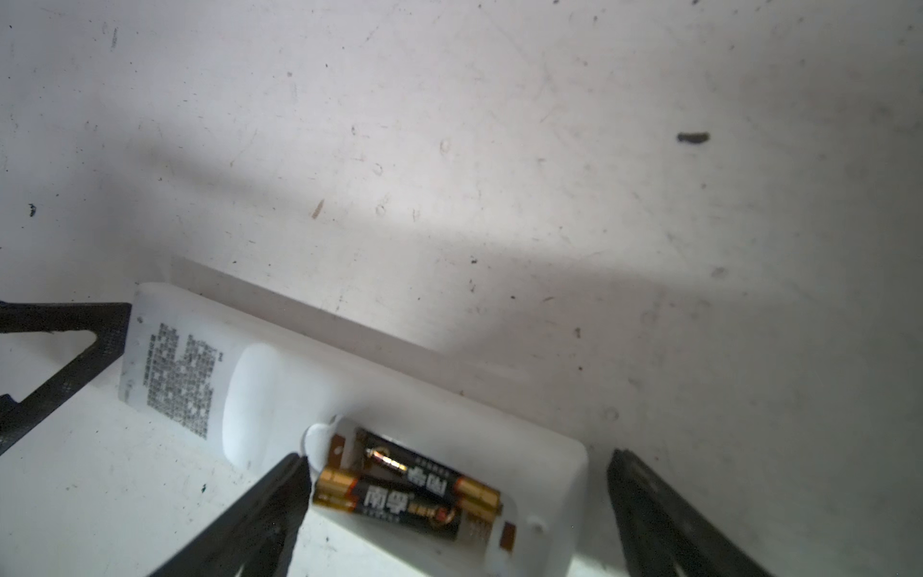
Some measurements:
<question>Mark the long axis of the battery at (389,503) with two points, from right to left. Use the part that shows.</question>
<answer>(460,525) and (317,480)</answer>
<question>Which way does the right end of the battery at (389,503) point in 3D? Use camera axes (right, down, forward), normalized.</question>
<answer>[0.96, 0.29, 0.02]</answer>
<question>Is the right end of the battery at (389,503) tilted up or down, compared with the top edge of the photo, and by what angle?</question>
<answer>18 deg down</answer>
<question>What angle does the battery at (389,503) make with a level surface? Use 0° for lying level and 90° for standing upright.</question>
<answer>16 deg</answer>
